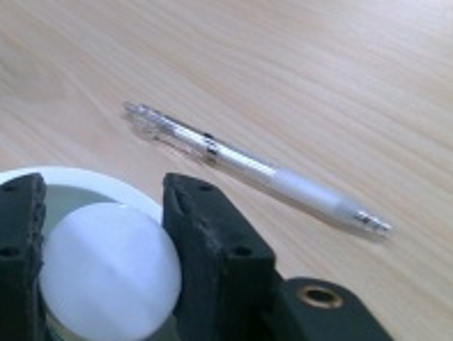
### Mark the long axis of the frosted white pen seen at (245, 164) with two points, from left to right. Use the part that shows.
(122, 109) and (389, 230)

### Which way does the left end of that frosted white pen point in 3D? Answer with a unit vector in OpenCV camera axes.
[-0.85, -0.42, 0.33]

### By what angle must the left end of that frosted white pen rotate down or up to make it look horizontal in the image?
Turn it 24 degrees down

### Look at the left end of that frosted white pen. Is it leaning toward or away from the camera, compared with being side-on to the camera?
Away

